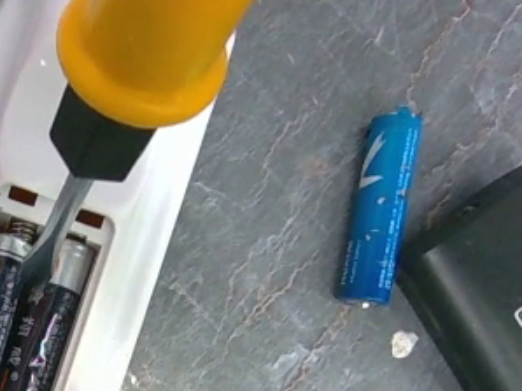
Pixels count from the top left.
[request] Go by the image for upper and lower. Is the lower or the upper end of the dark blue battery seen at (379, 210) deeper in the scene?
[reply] Upper
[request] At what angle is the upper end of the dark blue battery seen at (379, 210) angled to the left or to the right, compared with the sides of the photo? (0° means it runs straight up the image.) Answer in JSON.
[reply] {"direction": "right", "degrees": 11}
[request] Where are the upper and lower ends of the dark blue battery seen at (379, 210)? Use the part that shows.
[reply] (398, 107) and (361, 305)
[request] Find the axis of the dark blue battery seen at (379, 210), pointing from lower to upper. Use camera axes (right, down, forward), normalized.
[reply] [0.12, -0.95, 0.28]
